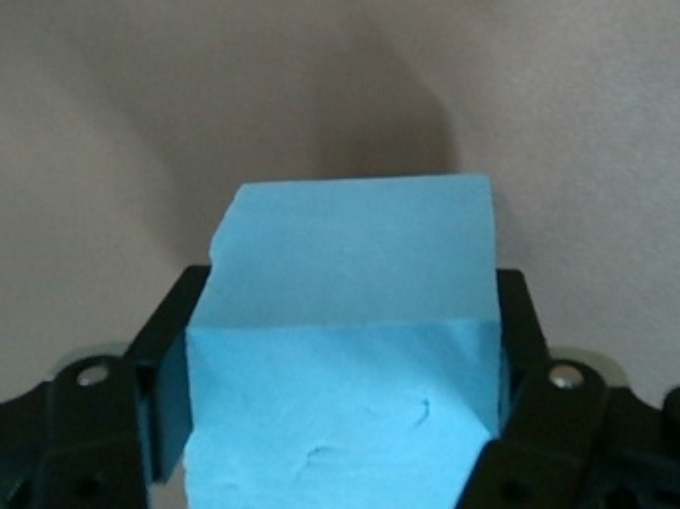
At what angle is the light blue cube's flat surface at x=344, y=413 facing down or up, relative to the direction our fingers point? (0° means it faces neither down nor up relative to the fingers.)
4° down
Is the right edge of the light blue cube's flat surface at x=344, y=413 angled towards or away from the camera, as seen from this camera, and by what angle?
7° towards the camera
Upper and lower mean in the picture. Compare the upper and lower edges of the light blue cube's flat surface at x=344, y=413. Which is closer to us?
The upper edge
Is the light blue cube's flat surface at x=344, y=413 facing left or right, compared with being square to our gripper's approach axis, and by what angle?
2° left
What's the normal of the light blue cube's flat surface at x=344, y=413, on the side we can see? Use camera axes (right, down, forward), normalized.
(-0.11, 0.41, -0.91)
